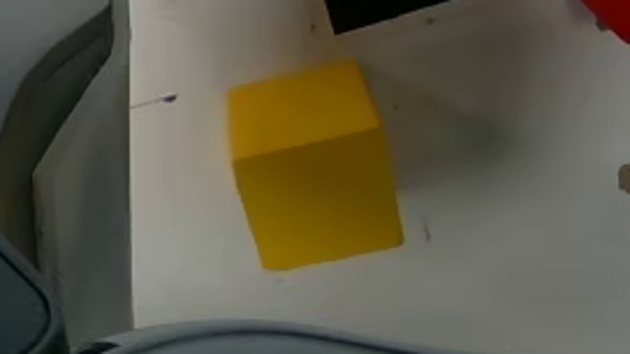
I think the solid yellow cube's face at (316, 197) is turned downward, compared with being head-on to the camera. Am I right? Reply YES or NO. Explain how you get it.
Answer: Normal (right, down, forward): [0.12, 0.54, -0.83]
Result: YES
